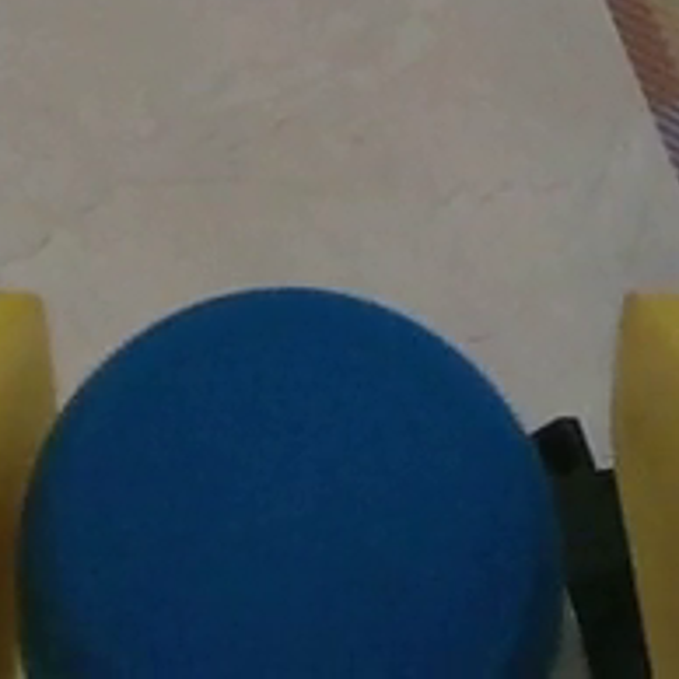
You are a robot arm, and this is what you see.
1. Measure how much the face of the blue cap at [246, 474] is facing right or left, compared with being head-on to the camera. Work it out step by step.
Normal (right, down, forward): [0.11, -0.38, -0.92]
Result: 4° right.
